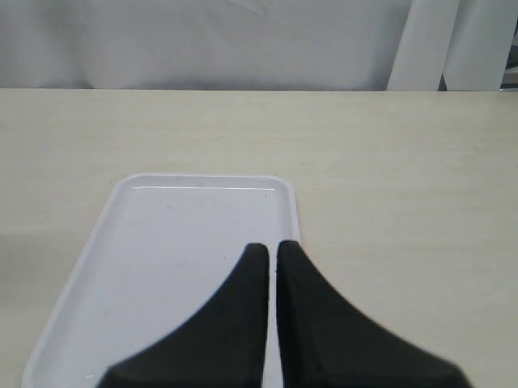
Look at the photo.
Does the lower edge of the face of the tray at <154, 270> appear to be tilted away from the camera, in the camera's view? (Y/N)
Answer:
N
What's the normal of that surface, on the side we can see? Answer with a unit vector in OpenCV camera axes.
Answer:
x=0.02, y=-0.77, z=-0.64
